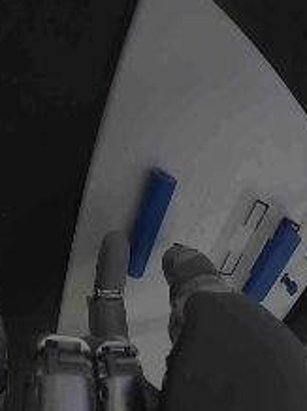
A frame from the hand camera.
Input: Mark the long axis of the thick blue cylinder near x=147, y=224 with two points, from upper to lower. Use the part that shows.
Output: x=164, y=172 and x=131, y=276
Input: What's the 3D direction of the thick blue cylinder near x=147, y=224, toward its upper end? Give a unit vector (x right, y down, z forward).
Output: [0.36, -0.90, -0.26]
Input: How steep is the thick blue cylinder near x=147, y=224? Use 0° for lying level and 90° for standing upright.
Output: 4°
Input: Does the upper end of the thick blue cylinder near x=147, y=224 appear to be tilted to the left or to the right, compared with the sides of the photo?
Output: right
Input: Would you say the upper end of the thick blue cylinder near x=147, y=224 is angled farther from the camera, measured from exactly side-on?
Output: no
